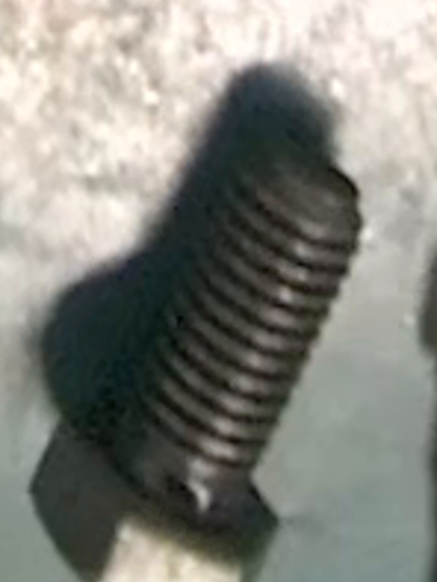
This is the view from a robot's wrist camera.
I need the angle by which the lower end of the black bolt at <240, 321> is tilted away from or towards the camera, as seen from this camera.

away from the camera by 20°

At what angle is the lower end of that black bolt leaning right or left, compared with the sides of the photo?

left by 25°

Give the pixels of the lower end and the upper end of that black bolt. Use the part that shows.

<158, 500> and <317, 152>

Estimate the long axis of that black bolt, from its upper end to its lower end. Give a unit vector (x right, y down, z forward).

[-0.45, 0.83, 0.33]

